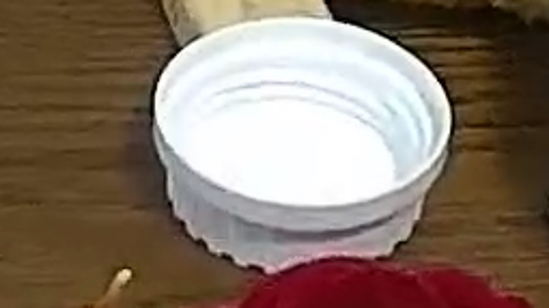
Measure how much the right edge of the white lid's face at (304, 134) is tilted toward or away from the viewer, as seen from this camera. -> 6 degrees away from the viewer.
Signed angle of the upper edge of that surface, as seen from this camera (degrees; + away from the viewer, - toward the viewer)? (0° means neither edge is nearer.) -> 47
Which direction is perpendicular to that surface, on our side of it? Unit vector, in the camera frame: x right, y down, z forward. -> (0.06, -0.72, -0.69)
